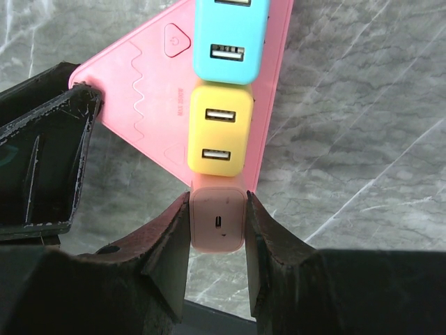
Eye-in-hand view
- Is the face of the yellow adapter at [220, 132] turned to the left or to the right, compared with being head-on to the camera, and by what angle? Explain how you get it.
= Normal (right, down, forward): x=-0.04, y=0.53, z=-0.85
Result: 3 degrees left
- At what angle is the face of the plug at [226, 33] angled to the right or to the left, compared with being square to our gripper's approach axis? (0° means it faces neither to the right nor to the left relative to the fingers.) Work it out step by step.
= Normal (right, down, forward): x=-0.05, y=0.51, z=-0.86
Fingers: x=0.02, y=-0.77, z=0.64
Result: 2 degrees left
